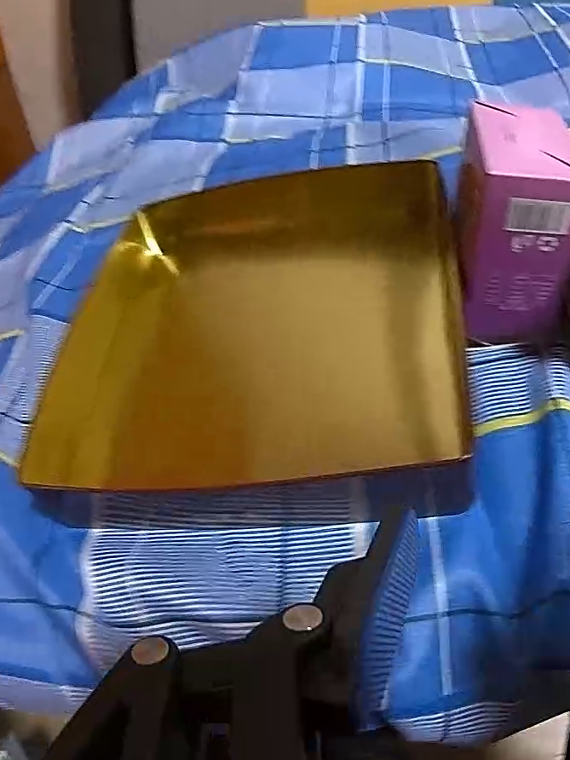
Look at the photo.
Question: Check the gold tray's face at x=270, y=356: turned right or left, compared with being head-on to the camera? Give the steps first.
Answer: Normal (right, down, forward): [-0.28, -0.60, -0.75]
Result: Left

